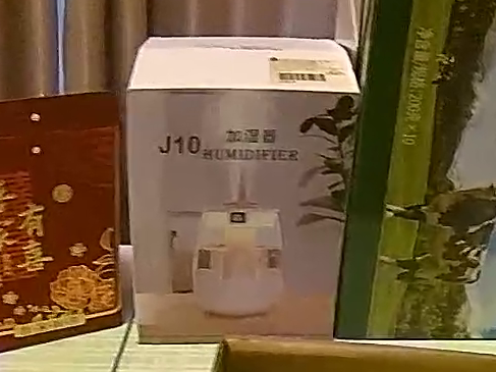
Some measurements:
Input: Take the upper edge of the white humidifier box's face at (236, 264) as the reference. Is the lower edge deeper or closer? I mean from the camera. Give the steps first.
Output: Normal (right, down, forward): [0.06, 0.39, -0.92]
Result: Deeper
